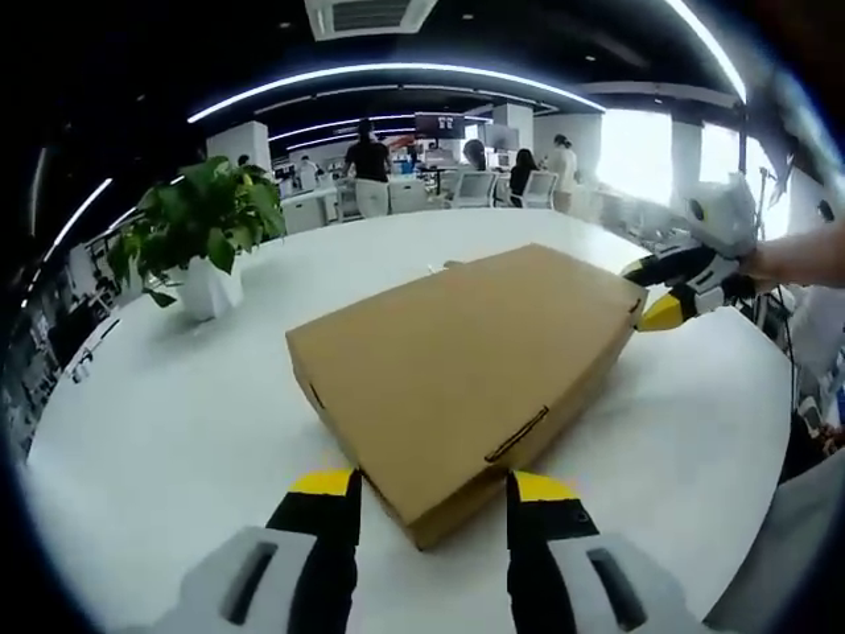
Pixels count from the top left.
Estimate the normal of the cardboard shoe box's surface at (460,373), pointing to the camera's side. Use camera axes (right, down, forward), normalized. x=-0.05, y=-0.84, z=-0.54
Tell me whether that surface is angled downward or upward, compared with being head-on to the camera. Up
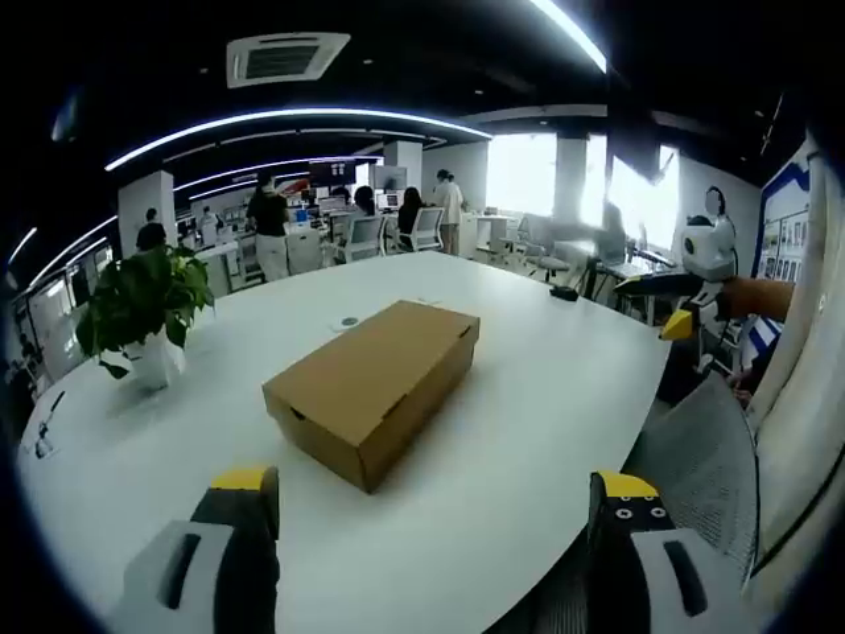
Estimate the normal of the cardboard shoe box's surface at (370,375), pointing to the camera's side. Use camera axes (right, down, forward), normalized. x=0.00, y=-0.91, z=-0.42
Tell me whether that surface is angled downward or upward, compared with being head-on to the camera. Up
